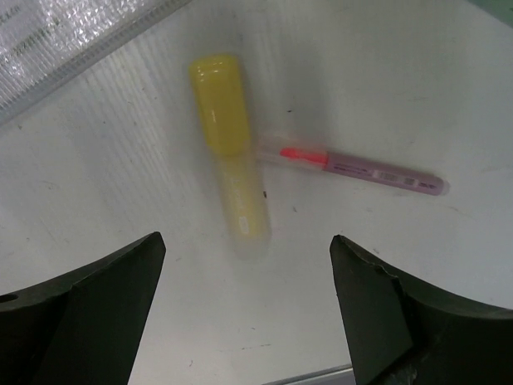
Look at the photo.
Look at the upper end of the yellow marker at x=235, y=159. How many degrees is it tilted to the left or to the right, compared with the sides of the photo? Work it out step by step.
Ends: upper x=213, y=55; lower x=255, y=254
Result: 12 deg left

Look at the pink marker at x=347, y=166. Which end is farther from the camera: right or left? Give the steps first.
Ends: left x=258, y=146; right x=446, y=188
Axis, right to left (right, down, forward): [-0.97, -0.19, -0.15]
Result: Right

